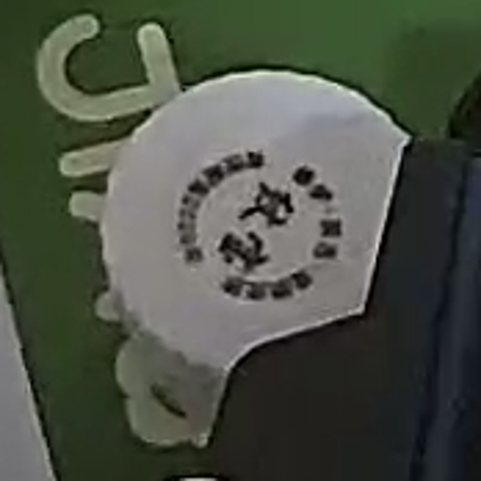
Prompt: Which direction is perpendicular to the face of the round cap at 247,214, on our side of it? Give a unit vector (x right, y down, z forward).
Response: x=-0.05, y=-0.35, z=-0.94

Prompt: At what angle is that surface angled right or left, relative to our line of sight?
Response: 3° left

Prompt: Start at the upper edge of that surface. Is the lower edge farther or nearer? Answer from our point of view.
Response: nearer

